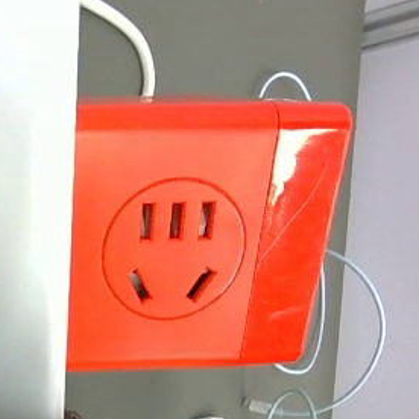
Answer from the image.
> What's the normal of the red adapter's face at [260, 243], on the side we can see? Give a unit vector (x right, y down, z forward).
x=0.35, y=0.16, z=-0.92
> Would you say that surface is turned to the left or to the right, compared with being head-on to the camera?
to the right
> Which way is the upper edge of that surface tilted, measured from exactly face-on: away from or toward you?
toward me
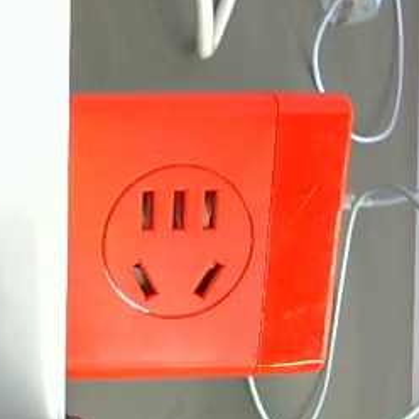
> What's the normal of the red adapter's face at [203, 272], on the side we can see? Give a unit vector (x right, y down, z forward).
x=0.37, y=0.03, z=-0.93
